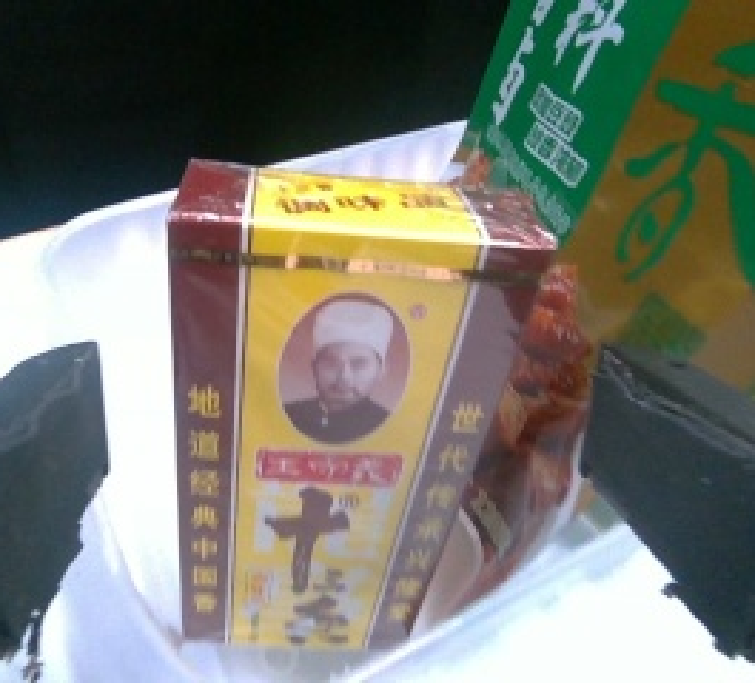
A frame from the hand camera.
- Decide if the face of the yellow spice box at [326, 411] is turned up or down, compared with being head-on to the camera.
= down
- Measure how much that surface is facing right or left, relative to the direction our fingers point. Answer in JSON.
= {"direction": "none", "degrees": 0}
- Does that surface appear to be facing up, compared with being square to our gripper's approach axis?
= no
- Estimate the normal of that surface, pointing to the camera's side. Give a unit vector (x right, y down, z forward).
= (0.12, 0.55, -0.82)
